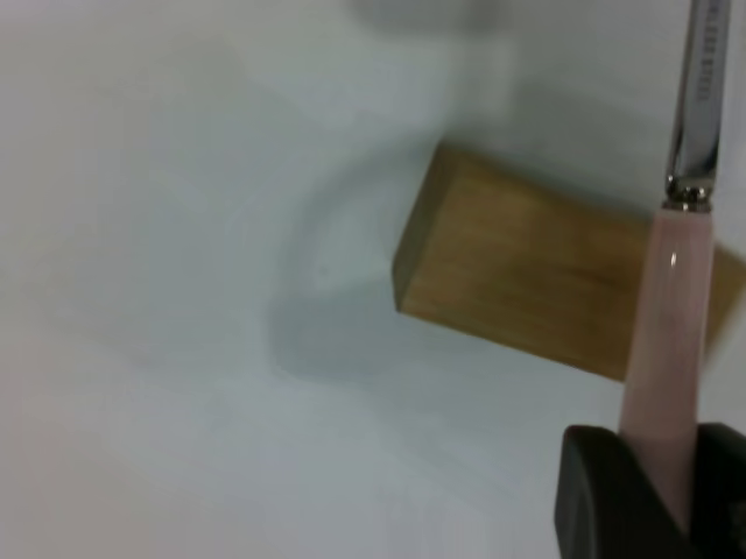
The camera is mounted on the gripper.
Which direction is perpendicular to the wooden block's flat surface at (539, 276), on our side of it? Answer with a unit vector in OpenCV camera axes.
(0.02, 0.29, -0.96)

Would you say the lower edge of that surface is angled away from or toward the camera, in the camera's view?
away from the camera

